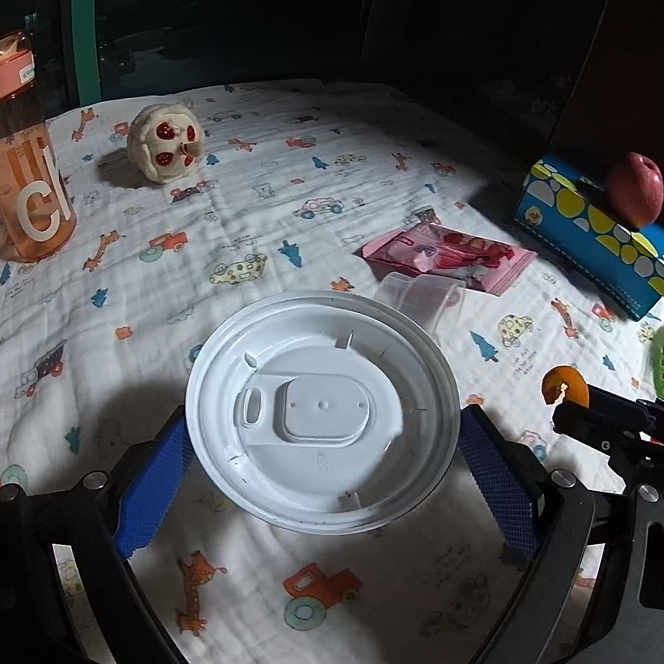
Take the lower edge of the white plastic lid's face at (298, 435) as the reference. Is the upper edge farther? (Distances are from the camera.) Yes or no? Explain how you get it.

Normal (right, down, forward): (0.13, -0.52, -0.85)
Result: yes

